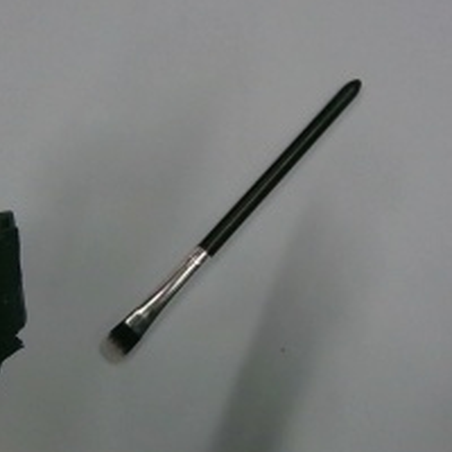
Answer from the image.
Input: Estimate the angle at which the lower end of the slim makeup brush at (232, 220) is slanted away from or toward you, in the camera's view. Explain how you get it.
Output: Ends: lower (106, 357); upper (359, 81)
Axis, upper to lower (right, down, forward): [-0.67, 0.73, -0.17]
Result: 12 degrees toward.
